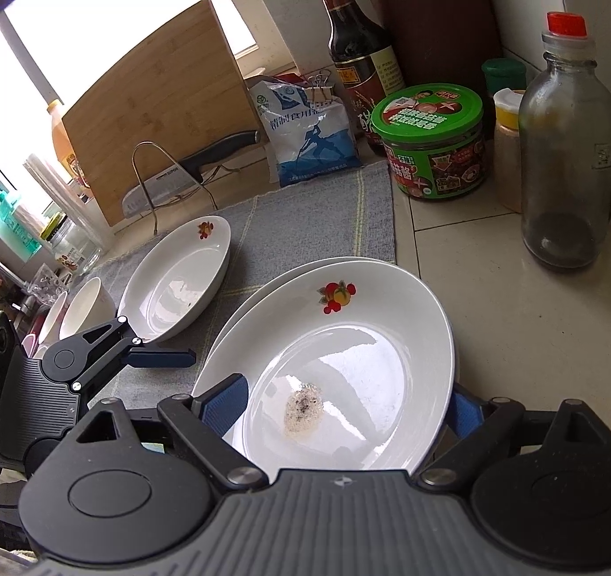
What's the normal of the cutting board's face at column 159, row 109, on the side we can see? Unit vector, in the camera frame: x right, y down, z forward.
x=-0.20, y=0.54, z=-0.82
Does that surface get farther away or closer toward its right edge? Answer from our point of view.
closer
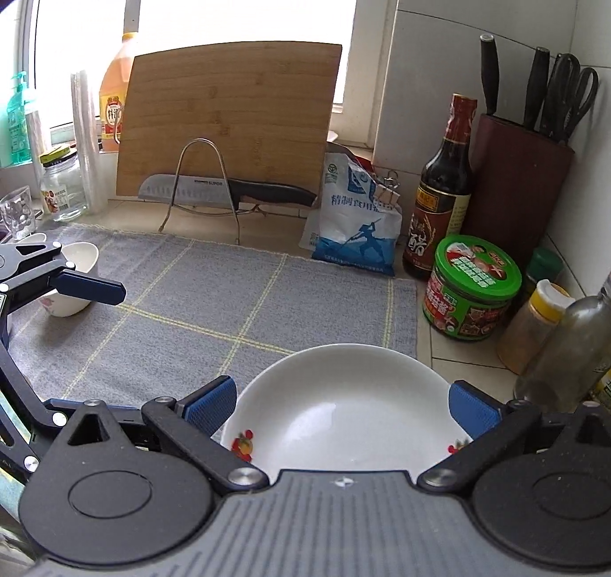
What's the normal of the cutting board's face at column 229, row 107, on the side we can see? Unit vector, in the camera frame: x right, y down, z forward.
x=-0.15, y=0.32, z=-0.93
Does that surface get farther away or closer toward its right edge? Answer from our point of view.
closer
